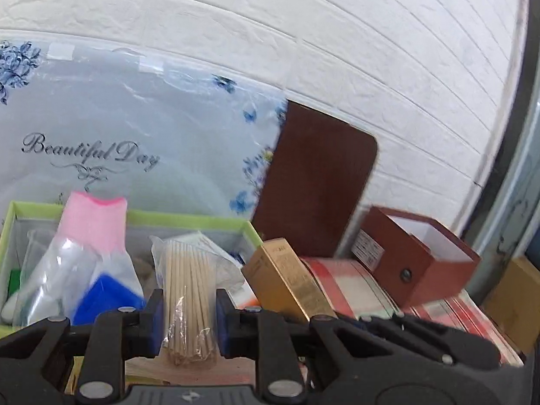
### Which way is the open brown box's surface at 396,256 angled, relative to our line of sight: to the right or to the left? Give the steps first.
Normal (right, down, forward): x=-0.83, y=-0.12, z=-0.54
Result: to the left

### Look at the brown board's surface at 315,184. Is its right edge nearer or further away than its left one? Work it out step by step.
Normal (right, down, forward): x=0.43, y=0.44, z=-0.79
Result: further away

